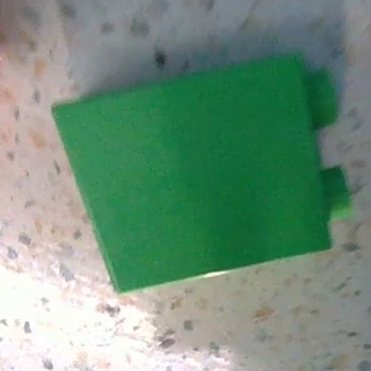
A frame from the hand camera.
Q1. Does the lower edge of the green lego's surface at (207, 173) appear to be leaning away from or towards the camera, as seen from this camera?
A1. away

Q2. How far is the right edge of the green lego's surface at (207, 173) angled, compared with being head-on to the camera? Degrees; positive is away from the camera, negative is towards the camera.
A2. -4

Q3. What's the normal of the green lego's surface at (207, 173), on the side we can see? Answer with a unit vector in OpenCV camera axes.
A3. x=-0.11, y=0.22, z=-0.97

